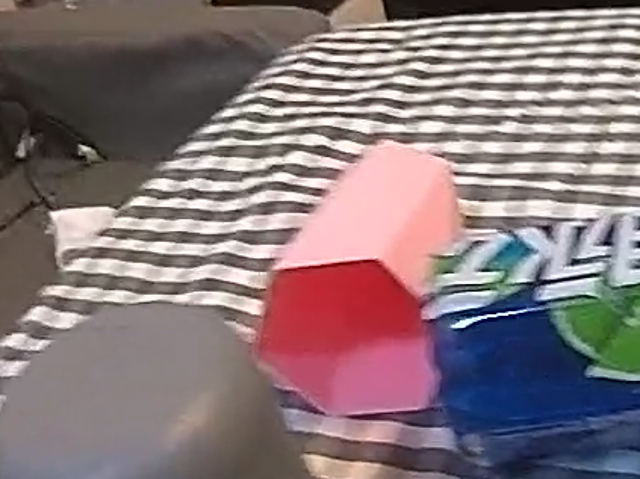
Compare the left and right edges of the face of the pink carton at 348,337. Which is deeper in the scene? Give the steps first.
Normal (right, down, forward): (-0.26, 0.49, -0.83)
Result: left
